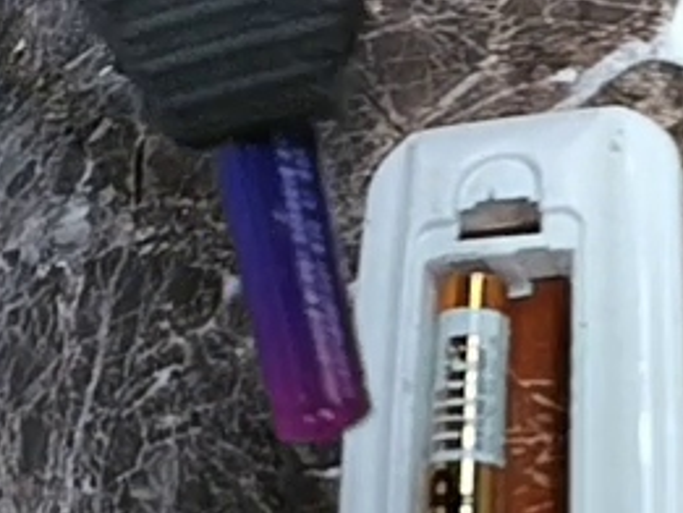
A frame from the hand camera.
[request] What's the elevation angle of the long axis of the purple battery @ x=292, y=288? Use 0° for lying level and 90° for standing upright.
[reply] 34 degrees
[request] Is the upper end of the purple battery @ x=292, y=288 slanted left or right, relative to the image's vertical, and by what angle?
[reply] left by 12 degrees
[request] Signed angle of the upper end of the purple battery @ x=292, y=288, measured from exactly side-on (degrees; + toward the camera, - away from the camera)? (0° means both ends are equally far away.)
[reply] 5
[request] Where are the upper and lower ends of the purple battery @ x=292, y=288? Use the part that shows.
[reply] x=263, y=134 and x=327, y=442
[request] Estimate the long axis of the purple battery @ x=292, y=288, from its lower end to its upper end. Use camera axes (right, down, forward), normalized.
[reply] [-0.20, -0.98, -0.05]
